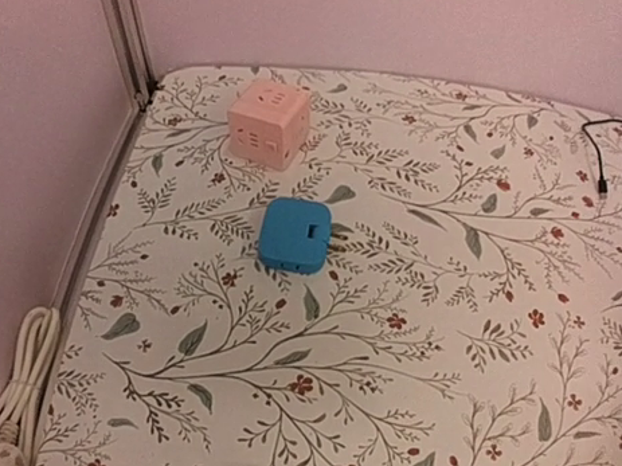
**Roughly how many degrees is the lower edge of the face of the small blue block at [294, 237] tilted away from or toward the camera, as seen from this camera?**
34 degrees toward.

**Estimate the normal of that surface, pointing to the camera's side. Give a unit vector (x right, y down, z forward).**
(0.07, -0.56, -0.83)

